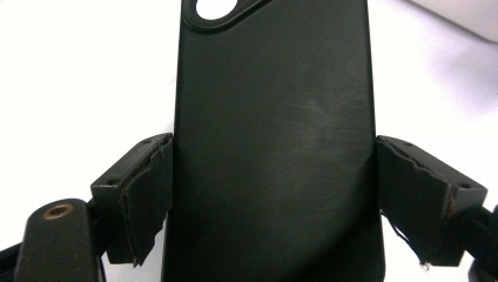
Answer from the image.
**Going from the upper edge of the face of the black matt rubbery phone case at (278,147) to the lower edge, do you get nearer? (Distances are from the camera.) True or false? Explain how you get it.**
Normal (right, down, forward): x=-0.02, y=-0.17, z=-0.99
Result: true

